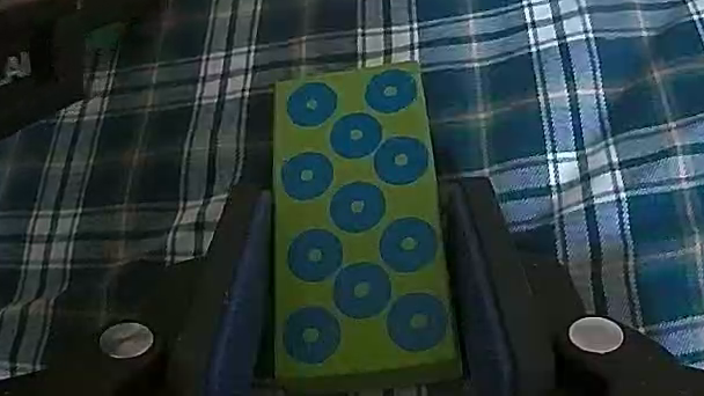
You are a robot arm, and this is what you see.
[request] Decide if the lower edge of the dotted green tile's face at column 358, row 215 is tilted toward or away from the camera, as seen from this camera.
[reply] Toward.
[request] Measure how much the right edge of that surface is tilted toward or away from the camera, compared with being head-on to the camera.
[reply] Toward by 7°.
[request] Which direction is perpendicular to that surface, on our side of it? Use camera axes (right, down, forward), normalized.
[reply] x=-0.12, y=-0.47, z=-0.87
